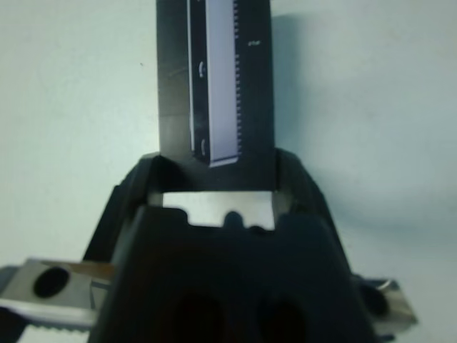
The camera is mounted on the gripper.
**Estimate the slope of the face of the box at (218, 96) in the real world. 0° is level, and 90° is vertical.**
10°

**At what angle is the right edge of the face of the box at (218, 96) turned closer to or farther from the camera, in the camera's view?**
8° closer

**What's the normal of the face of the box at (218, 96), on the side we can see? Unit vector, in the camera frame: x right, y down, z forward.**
x=-0.09, y=0.04, z=-1.00

